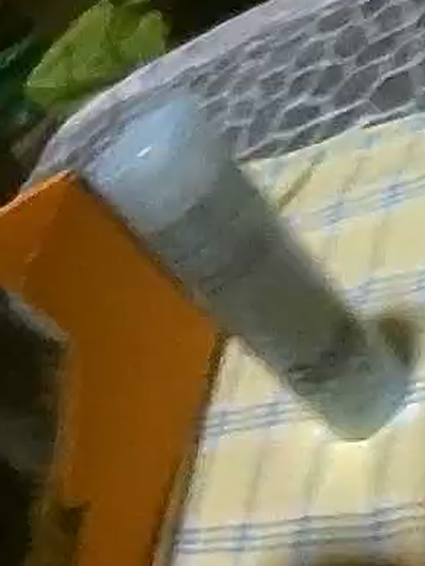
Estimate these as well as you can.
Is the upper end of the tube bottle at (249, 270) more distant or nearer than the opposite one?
Nearer
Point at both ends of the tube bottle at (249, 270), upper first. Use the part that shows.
(119, 112) and (392, 420)
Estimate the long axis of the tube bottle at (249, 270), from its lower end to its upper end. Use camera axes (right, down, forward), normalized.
x=-0.65, y=-0.64, z=-0.42
